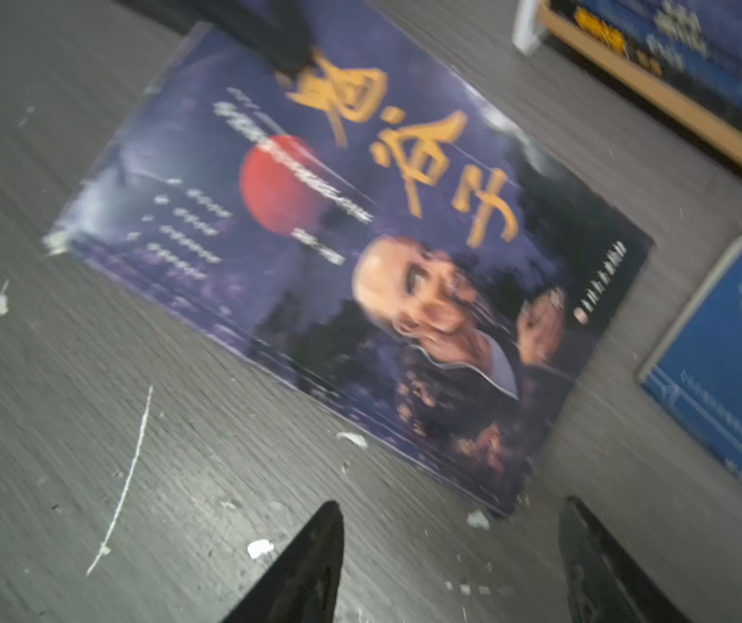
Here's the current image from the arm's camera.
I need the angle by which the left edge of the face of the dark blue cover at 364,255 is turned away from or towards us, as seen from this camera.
1° away from us
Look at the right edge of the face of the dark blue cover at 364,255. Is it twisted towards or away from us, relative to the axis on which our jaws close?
Away from us
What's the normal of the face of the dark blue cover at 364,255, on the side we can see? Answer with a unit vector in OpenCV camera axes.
[-0.01, -0.02, -1.00]
